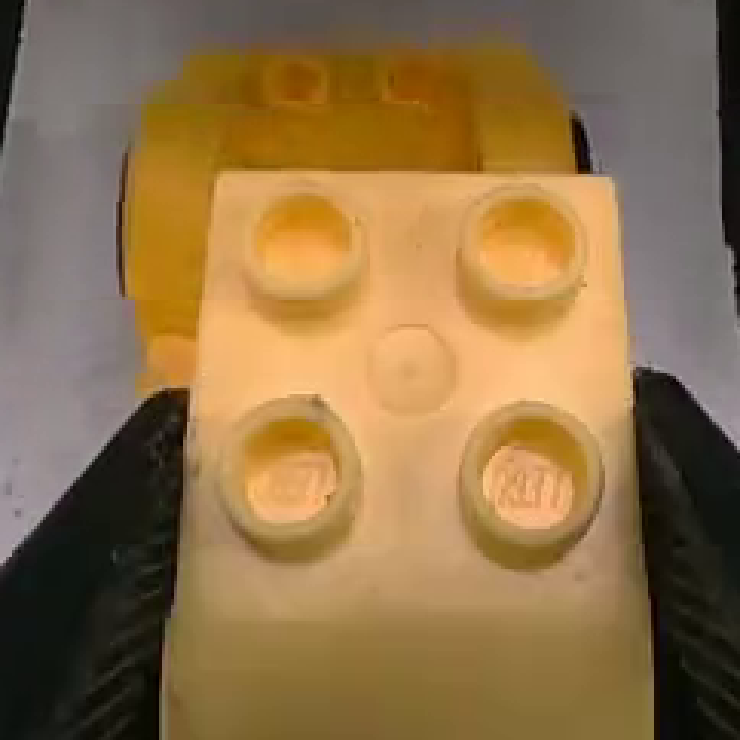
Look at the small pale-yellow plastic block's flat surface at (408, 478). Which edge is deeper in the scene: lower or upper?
The upper edge
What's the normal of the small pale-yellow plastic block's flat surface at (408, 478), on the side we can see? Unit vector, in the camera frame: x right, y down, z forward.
[-0.02, -0.23, -0.97]
